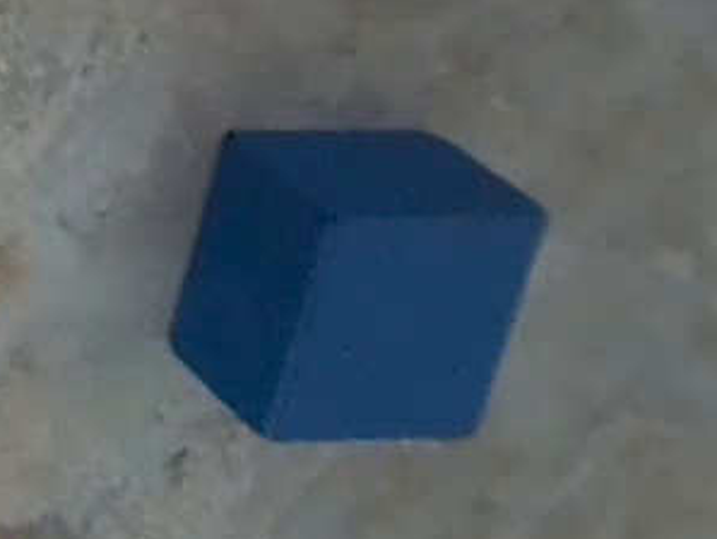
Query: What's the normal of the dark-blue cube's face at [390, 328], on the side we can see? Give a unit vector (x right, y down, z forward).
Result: [0.64, 0.53, -0.56]
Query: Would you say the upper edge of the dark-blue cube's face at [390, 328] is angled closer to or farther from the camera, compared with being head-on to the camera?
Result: closer to the camera
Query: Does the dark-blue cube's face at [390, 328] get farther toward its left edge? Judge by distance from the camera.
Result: no
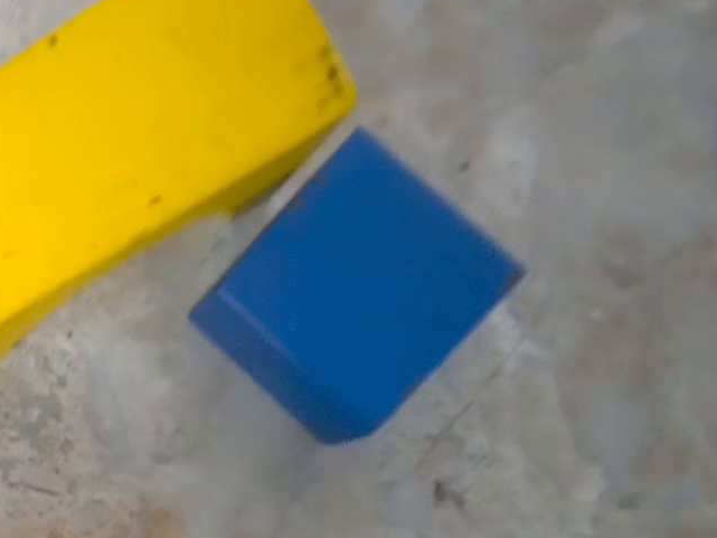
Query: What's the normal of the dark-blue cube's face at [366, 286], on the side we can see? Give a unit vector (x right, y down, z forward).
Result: [0.40, -0.27, -0.88]
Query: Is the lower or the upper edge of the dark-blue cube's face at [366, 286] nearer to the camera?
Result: the lower edge
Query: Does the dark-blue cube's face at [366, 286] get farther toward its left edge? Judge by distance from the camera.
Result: no
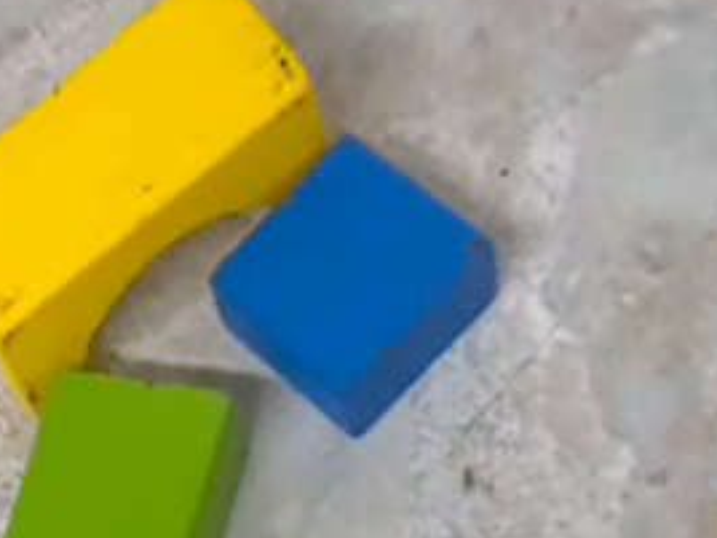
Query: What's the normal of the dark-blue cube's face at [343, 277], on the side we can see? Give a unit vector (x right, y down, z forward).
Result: [-0.14, -0.50, -0.86]
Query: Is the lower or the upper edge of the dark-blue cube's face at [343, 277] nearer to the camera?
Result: the lower edge
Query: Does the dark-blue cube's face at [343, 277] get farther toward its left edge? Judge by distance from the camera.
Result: yes
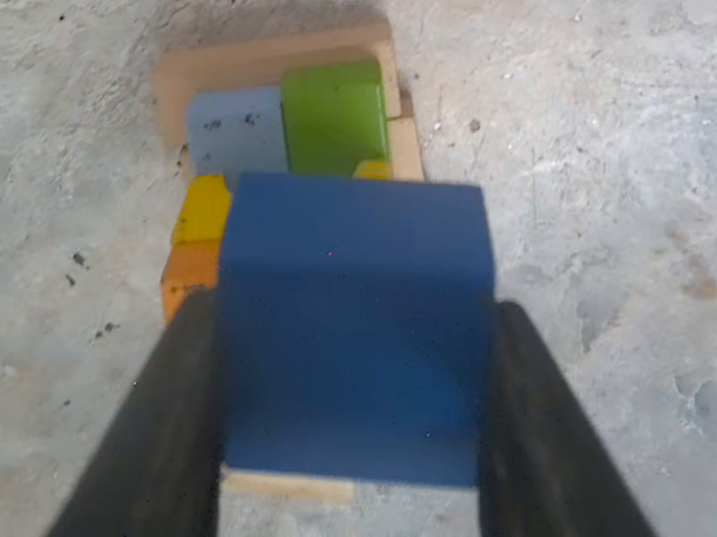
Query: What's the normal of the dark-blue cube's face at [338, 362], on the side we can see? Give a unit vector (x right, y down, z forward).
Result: [-0.02, 0.56, -0.83]
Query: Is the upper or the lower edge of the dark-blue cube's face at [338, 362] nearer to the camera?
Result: the upper edge
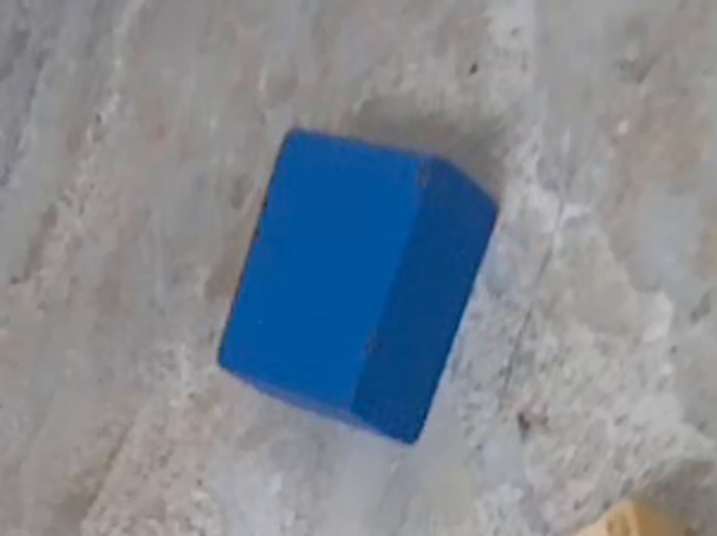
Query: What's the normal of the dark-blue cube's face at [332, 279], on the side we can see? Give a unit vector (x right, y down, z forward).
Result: [-0.63, -0.35, -0.70]
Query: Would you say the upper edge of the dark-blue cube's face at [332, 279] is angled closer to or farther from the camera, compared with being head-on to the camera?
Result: farther from the camera
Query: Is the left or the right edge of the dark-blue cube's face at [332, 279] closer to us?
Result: the right edge
